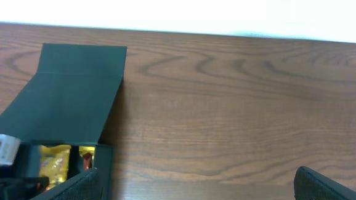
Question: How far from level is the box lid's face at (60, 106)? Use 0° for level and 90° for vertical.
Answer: 27°

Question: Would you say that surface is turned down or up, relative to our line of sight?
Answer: up

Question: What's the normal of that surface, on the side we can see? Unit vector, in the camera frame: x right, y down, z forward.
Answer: (-0.03, -0.69, -0.72)

